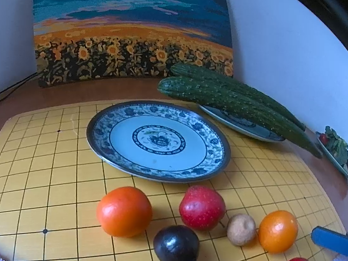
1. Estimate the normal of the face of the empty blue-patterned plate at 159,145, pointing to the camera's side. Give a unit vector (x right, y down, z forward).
(0.19, -0.85, -0.49)
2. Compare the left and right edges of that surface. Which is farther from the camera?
Right.
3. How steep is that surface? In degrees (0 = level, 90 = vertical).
0 degrees.
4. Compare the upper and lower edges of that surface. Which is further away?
Upper.
